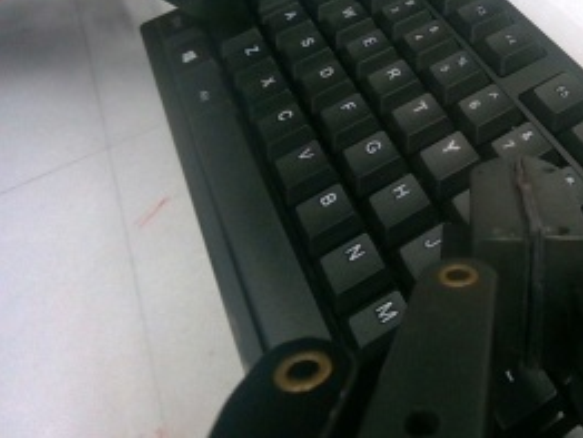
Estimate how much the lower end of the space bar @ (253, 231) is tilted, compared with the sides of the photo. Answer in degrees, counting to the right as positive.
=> 21
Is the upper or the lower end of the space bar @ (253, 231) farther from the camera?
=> Upper.
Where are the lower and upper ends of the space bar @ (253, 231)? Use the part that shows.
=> (299, 352) and (207, 108)
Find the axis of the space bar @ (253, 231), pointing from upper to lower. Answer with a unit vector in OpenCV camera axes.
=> [0.32, 0.75, -0.59]
